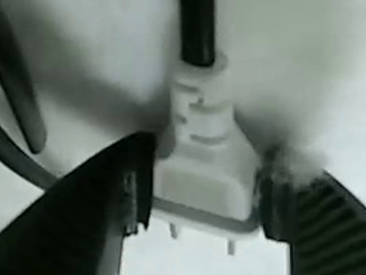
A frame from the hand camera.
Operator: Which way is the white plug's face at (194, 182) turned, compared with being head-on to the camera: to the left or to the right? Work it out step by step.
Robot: Normal (right, down, forward): (-0.21, 0.73, -0.65)
Result: left
